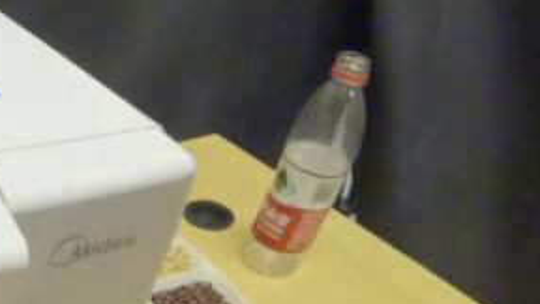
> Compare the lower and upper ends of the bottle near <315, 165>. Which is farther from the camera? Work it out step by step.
Ends: lower <261, 273>; upper <356, 52>
Axis, upper to lower (right, down, forward): [-0.31, 0.88, 0.35]
Result: Lower
